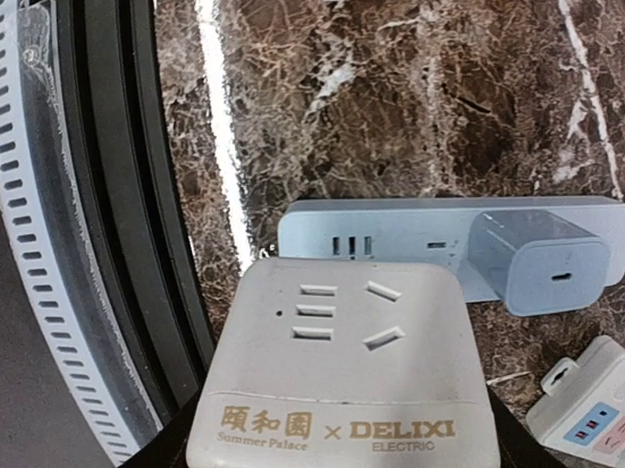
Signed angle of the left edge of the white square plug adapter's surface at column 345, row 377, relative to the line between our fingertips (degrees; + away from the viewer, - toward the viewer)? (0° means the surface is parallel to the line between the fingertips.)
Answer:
-1
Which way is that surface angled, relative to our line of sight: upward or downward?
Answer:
Upward.
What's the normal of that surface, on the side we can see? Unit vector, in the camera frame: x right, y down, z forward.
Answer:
[-0.03, -0.79, -0.62]
